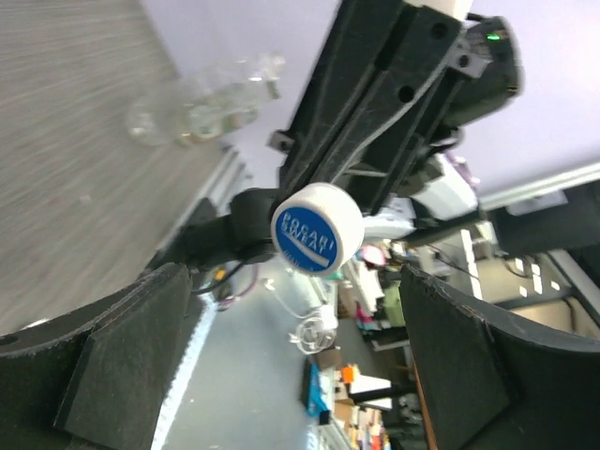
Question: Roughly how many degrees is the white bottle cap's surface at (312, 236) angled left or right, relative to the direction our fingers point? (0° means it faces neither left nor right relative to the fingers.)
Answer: 35° left

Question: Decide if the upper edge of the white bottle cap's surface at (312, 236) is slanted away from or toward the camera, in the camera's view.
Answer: Toward the camera

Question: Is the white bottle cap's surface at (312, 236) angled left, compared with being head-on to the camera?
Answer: Yes

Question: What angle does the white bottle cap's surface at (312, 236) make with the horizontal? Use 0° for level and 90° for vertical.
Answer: 68°

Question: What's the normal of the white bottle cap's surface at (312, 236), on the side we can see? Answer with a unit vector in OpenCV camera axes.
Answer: (-0.53, 0.35, -0.77)

